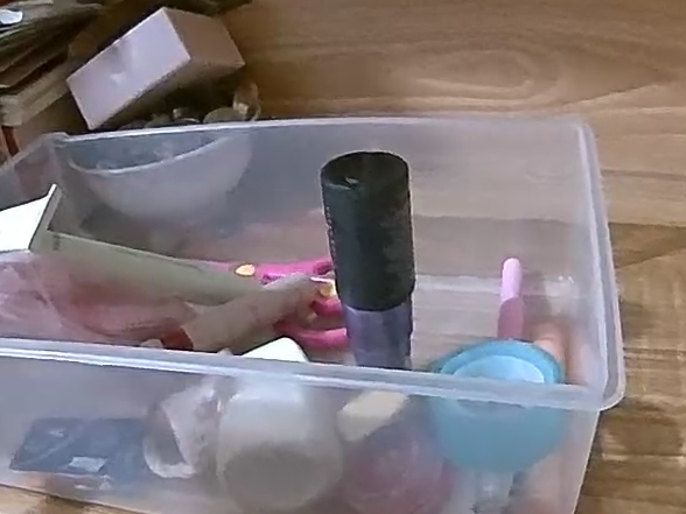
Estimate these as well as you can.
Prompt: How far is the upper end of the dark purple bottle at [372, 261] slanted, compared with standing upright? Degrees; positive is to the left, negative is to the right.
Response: -1

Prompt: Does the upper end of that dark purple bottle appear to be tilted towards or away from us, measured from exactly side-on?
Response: Towards us

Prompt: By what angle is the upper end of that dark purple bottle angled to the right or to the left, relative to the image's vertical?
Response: To the left by 6 deg

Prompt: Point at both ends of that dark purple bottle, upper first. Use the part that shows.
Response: [361, 151] and [383, 372]

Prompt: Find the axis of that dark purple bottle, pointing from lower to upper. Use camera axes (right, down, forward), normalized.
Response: x=-0.11, y=-0.84, z=-0.53

